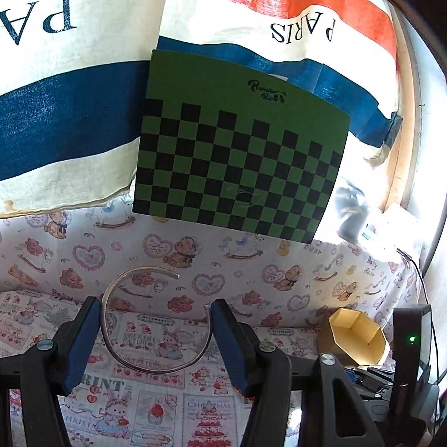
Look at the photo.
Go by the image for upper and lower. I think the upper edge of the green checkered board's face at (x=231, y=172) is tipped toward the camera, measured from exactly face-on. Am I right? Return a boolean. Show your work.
Normal (right, down, forward): x=0.18, y=0.45, z=-0.87
Result: True
